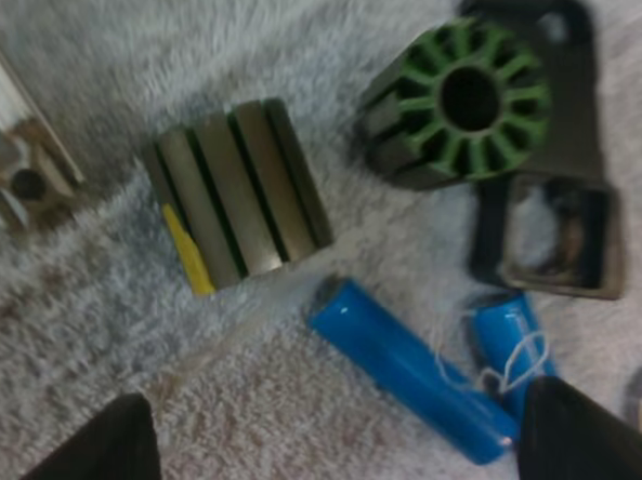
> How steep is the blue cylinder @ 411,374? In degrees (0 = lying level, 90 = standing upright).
2°.
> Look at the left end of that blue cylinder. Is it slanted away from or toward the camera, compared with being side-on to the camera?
Toward the camera.
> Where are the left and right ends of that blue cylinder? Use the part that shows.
329,298 and 502,457
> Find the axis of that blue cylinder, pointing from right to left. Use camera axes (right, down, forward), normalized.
(-0.73, -0.68, -0.13)
